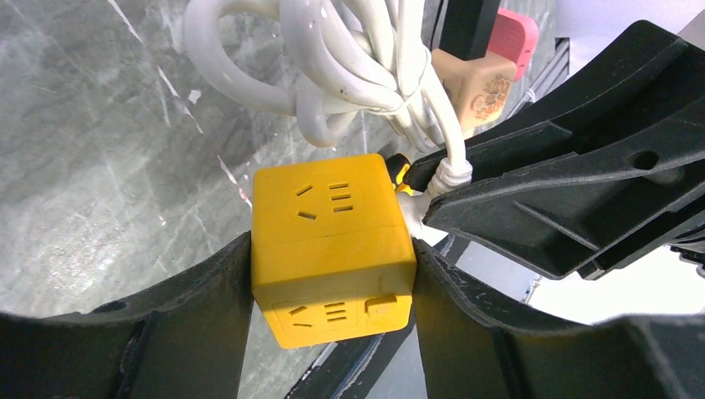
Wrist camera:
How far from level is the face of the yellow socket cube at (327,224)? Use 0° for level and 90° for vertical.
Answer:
71°
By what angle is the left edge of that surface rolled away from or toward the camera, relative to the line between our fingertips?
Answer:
2° away from the camera
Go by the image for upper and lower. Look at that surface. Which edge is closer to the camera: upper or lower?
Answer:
the lower edge
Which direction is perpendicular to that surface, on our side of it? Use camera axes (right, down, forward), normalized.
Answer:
x=-0.04, y=-0.66, z=-0.75
